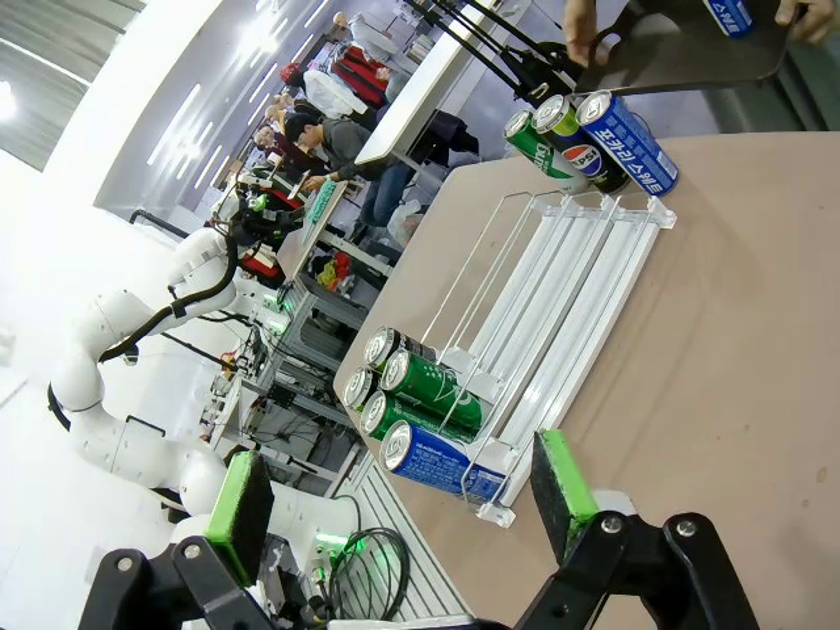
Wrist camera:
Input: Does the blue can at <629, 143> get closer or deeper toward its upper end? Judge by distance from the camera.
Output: closer
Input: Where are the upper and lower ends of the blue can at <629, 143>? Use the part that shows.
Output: <586, 98> and <670, 190>
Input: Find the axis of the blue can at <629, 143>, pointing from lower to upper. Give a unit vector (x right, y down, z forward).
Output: [-0.79, -0.49, -0.36]
